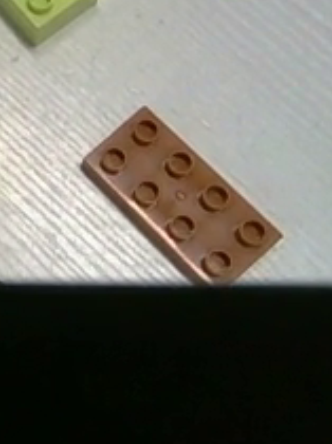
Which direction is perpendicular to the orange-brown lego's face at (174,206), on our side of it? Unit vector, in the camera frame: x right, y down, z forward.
(0.15, -0.15, -0.98)

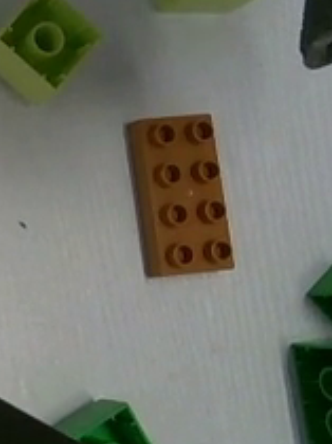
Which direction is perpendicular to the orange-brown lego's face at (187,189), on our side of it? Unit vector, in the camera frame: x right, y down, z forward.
(0.50, -0.12, -0.86)

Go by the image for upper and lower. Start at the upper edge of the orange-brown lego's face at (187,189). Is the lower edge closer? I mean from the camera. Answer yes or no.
Yes

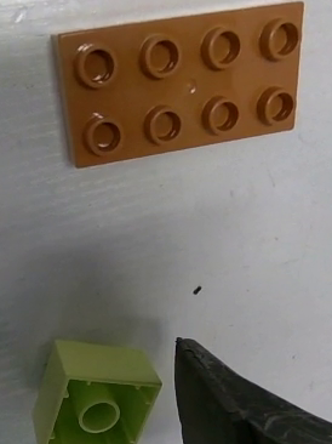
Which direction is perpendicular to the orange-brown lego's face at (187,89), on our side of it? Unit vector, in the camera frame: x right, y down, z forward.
(0.38, 0.35, -0.86)

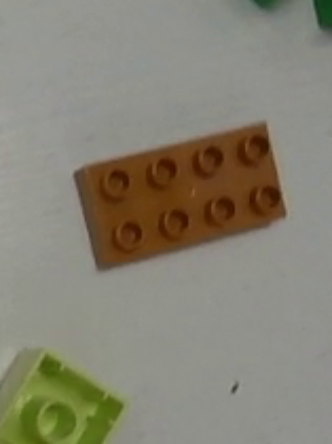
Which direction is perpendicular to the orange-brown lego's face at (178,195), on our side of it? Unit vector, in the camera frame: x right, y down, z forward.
(0.44, -0.12, -0.89)

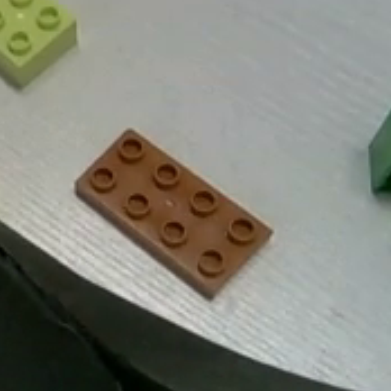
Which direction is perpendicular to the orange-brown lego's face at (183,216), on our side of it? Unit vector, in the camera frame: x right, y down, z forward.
(0.07, -0.33, -0.94)

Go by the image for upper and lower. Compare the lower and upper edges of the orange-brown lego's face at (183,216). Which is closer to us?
The lower edge

